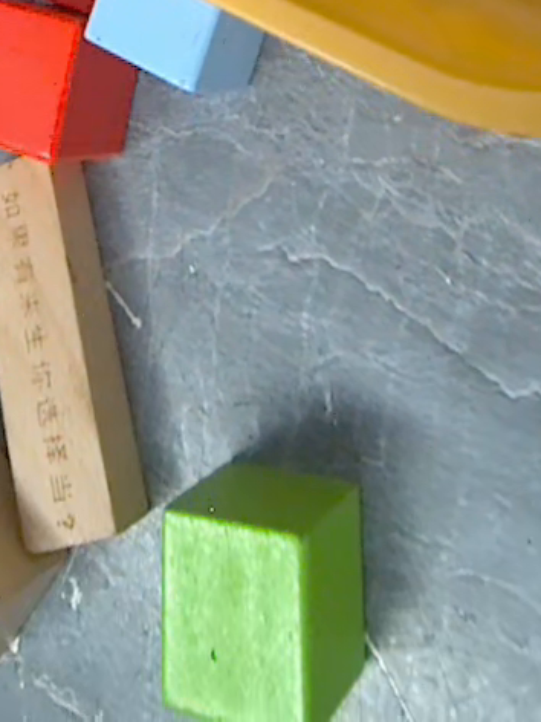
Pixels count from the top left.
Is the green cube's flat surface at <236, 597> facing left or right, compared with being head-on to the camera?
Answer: left
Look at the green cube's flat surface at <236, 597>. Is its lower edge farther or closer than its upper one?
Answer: farther
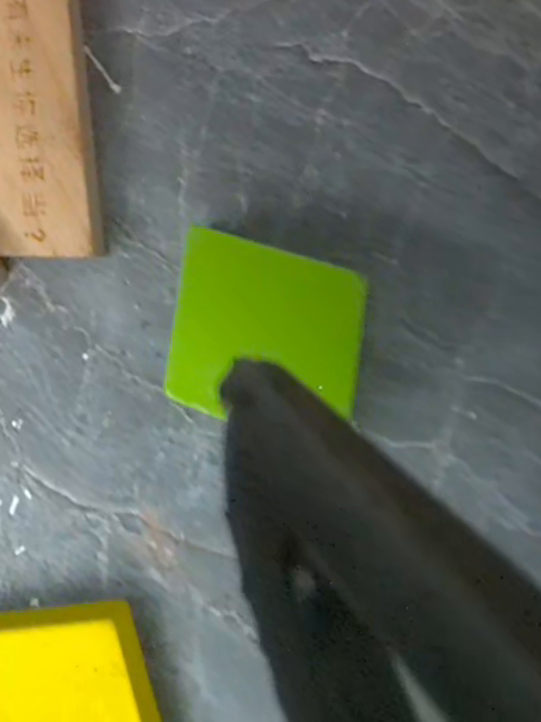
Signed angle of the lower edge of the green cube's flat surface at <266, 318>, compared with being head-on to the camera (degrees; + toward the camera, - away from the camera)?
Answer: -3
